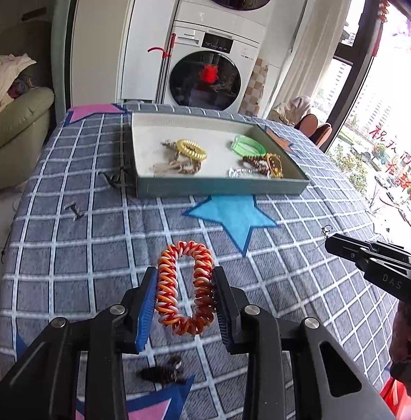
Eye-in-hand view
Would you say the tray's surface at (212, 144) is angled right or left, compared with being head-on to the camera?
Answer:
Right.
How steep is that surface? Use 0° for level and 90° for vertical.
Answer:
0°.
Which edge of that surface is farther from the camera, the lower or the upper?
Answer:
Upper.
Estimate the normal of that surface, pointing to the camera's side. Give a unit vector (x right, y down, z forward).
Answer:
(0.26, -0.65, -0.71)
